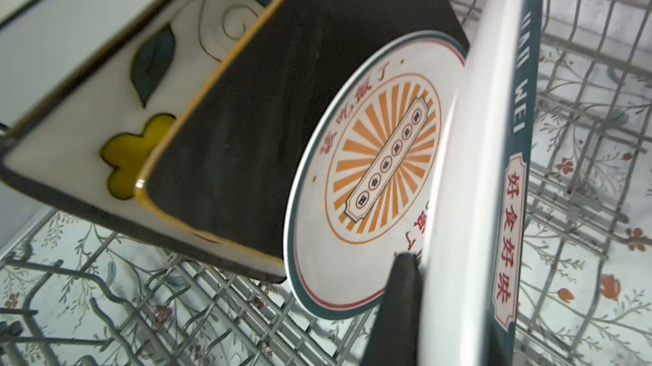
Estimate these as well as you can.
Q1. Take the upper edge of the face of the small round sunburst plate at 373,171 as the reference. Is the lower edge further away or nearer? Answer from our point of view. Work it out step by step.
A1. Normal (right, down, forward): (0.64, 0.40, -0.66)
Result: Further away.

